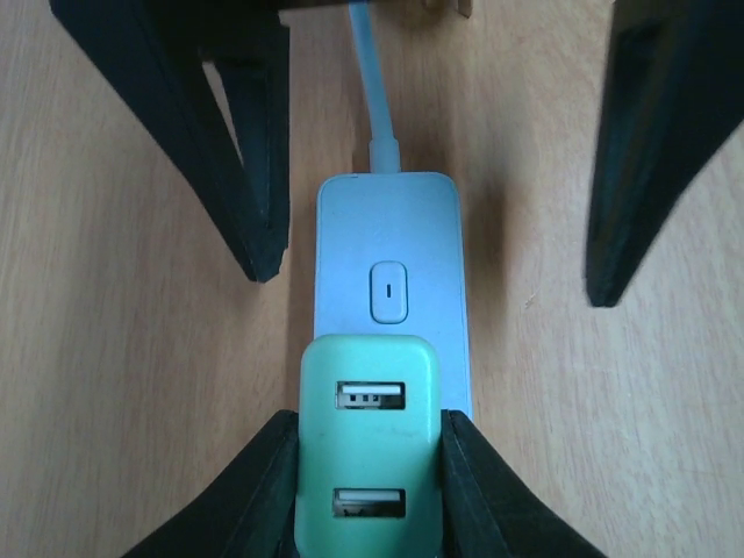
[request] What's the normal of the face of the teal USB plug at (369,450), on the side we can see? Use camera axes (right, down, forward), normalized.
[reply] [0.00, -0.24, -0.97]
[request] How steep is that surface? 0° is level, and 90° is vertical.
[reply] 5 deg.
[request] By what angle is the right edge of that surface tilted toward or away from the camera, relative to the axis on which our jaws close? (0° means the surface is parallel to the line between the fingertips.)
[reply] 0 deg.
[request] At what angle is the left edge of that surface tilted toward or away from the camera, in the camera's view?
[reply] 1 deg away.
